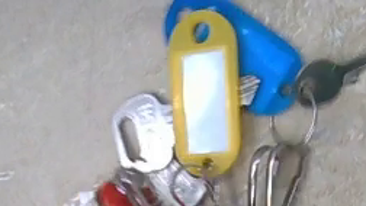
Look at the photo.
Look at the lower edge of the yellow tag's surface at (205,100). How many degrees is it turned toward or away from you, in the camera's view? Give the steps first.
Normal (right, down, forward): [-0.24, -0.01, -0.97]
Result: toward me by 1°
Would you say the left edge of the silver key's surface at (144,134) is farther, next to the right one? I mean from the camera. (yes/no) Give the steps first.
Normal (right, down, forward): [-0.31, -0.01, -0.95]
Result: yes
